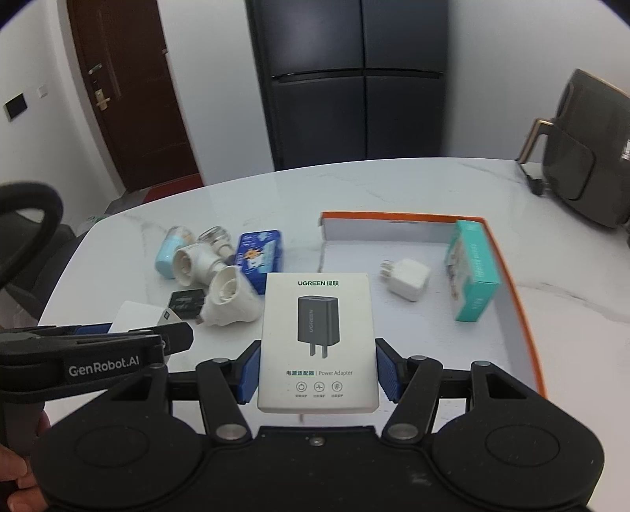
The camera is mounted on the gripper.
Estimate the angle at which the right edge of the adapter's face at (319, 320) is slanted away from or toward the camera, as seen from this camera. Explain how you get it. Normal (right, down, forward): x=-0.01, y=-0.60, z=-0.80
Result: 0 degrees
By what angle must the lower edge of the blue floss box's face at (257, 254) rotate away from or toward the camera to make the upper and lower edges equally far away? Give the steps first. Normal (right, down, forward): x=-0.10, y=-0.71, z=-0.69
Result: turn it away from the camera by 48 degrees
